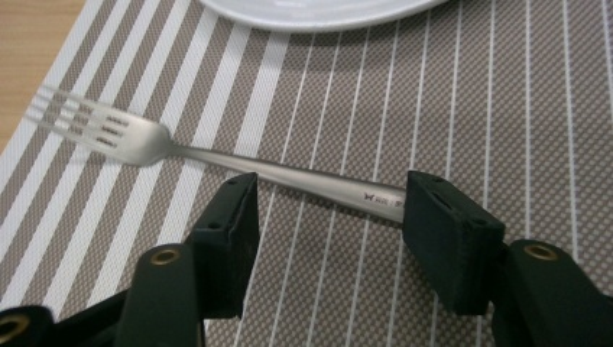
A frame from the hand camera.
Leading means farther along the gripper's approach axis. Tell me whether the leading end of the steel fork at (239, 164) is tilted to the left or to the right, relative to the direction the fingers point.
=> to the left
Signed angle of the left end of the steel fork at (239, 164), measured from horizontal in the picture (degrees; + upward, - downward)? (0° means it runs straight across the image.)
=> 14
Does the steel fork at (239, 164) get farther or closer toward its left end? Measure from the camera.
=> farther
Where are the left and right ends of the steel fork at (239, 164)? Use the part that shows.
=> (26, 113) and (406, 204)
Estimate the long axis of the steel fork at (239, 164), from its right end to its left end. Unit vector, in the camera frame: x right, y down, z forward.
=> [-0.93, -0.22, 0.31]
